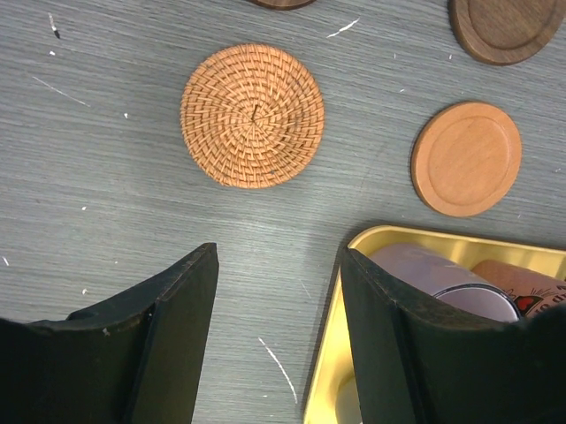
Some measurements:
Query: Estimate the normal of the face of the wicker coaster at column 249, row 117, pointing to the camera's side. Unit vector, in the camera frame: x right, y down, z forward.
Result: [0.12, 0.26, -0.96]
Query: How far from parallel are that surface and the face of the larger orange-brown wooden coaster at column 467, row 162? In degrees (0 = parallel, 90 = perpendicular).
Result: 1 deg
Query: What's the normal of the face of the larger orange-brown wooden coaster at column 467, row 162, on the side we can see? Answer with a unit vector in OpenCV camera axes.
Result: [0.13, 0.25, -0.96]
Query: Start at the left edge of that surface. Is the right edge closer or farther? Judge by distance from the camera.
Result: farther
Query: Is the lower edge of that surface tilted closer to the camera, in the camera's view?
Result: no
